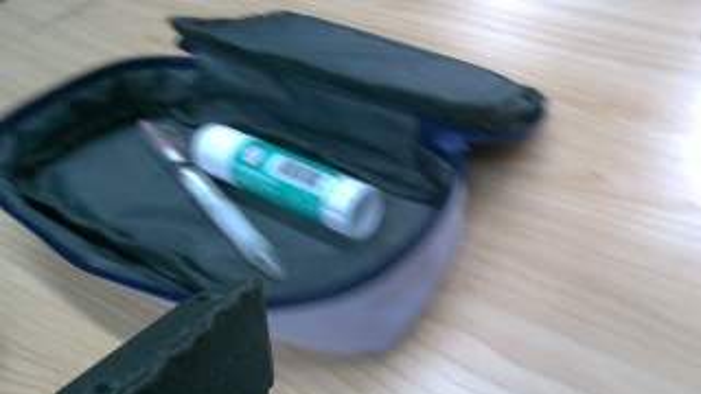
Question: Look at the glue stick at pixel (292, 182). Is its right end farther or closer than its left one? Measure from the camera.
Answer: closer

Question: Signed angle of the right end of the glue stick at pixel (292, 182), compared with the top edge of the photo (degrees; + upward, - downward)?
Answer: -24

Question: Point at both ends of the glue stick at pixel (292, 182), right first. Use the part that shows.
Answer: (380, 221) and (191, 138)

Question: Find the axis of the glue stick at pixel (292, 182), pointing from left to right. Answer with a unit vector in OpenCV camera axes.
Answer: (0.79, 0.34, -0.51)

